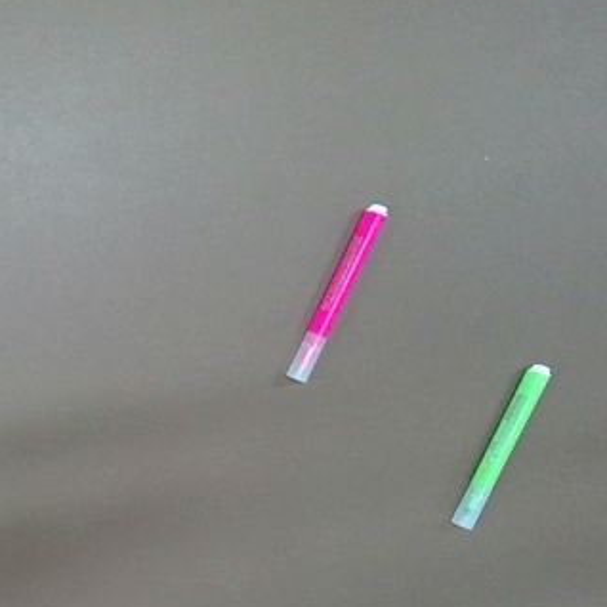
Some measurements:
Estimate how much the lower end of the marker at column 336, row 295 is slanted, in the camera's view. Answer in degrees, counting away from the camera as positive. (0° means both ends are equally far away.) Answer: -8
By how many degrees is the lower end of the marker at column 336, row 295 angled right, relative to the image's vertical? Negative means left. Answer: -26
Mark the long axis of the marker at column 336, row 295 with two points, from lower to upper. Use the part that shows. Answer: column 296, row 380 and column 380, row 204
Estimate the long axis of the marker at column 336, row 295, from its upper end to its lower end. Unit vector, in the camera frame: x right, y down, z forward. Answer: (-0.39, 0.92, -0.11)
